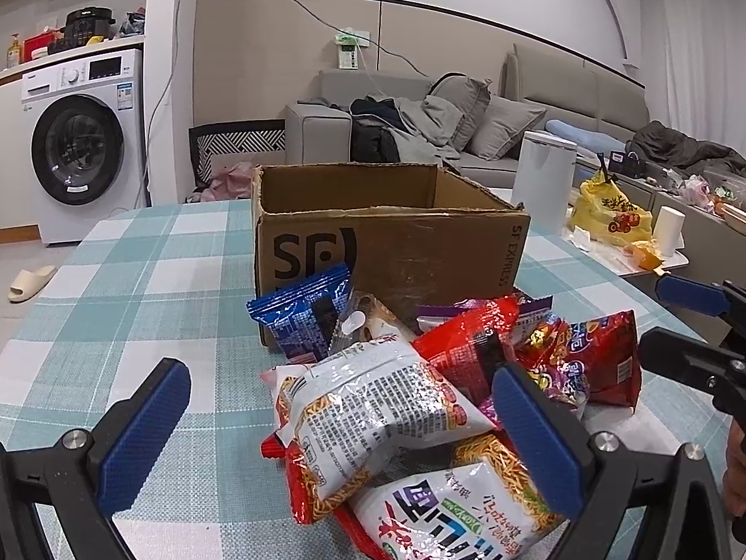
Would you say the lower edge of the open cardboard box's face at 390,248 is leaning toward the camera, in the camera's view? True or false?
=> False
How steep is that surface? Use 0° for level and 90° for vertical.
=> 88 degrees
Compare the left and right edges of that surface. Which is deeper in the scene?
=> Right
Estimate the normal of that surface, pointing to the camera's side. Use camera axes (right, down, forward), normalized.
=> (0.24, 0.47, -0.85)
